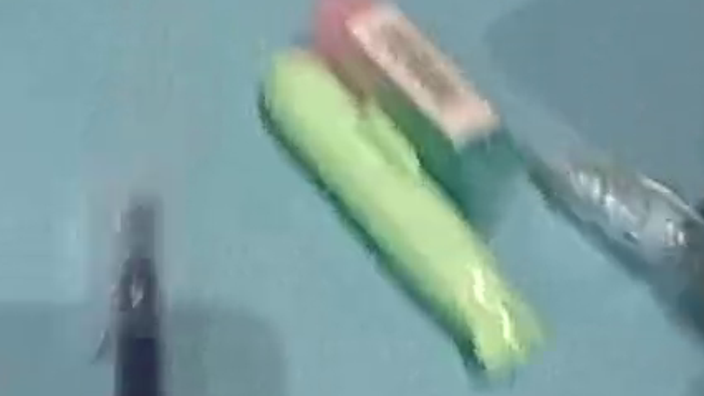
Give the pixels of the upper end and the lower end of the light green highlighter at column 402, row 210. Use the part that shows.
column 276, row 58 and column 523, row 364

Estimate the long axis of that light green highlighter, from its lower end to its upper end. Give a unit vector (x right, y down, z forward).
(-0.60, -0.74, 0.30)

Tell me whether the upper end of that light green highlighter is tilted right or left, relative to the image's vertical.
Left.

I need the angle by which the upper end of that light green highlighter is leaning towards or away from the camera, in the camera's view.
Away by 16 deg.

